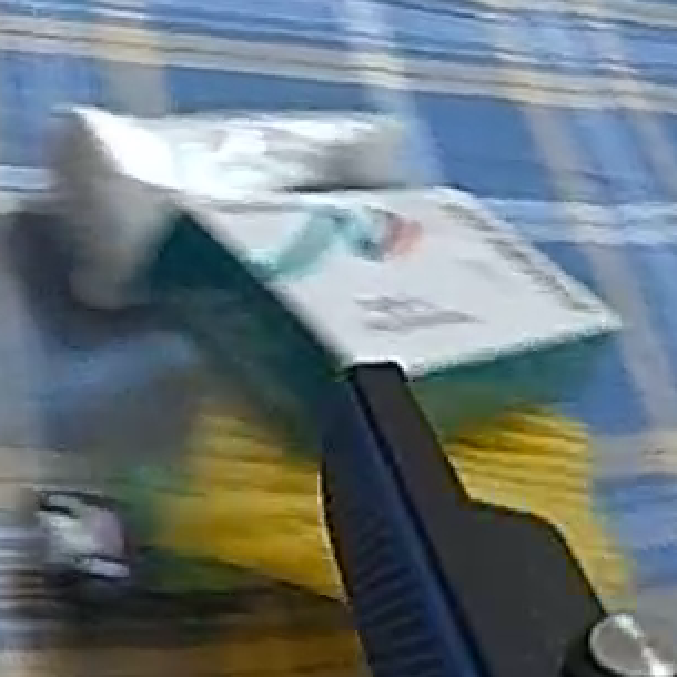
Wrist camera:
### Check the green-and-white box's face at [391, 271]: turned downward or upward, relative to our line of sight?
upward

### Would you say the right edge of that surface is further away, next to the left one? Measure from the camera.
yes

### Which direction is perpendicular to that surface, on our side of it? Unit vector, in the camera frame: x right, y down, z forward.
x=0.46, y=-0.77, z=-0.44

